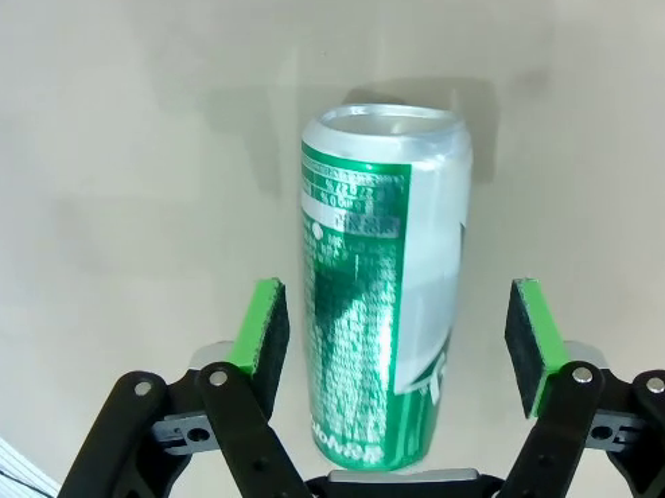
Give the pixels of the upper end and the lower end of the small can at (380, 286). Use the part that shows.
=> (386, 104) and (376, 469)
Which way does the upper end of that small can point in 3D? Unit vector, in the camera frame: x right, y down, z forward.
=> x=-0.01, y=-0.89, z=-0.46
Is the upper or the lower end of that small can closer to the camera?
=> the upper end
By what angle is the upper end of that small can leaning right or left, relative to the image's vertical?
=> right by 2°
